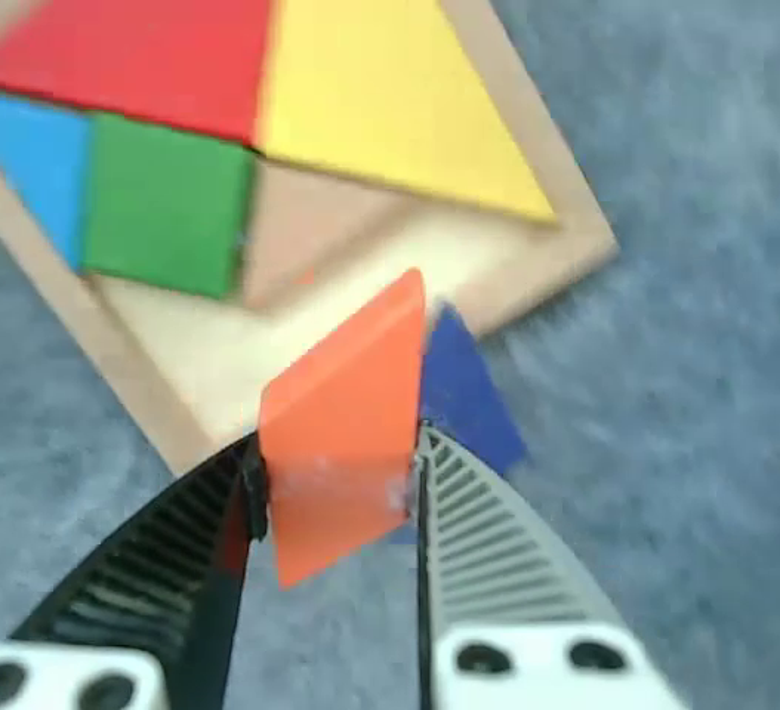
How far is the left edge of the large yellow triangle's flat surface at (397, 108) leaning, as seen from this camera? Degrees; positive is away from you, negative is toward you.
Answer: -5
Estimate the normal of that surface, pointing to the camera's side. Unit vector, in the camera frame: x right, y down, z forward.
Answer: x=0.07, y=0.24, z=-0.97
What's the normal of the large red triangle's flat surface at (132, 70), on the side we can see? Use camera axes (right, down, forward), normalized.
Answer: x=0.05, y=0.25, z=-0.97
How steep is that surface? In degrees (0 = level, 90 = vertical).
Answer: 1°
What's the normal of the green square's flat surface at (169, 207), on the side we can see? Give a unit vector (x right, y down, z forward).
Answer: x=0.05, y=0.25, z=-0.97
